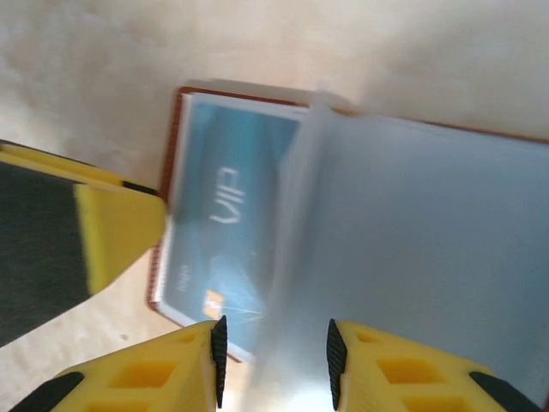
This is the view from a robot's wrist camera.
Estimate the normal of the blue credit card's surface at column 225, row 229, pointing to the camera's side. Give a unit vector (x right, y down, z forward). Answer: (-0.54, 0.06, -0.84)
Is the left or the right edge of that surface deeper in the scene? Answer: left
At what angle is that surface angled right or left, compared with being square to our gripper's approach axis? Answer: left by 35 deg
